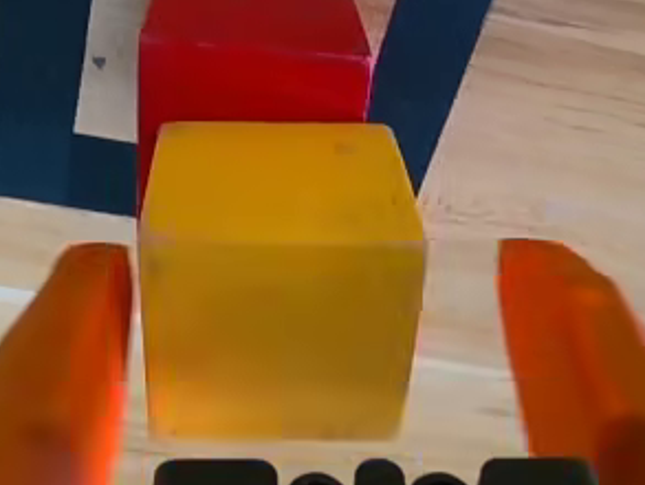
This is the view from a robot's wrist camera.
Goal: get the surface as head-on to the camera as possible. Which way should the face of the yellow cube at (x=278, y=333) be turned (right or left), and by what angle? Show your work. Normal (right, down, forward): (0.06, 0.51, -0.86)
Result: Turn it 1° left
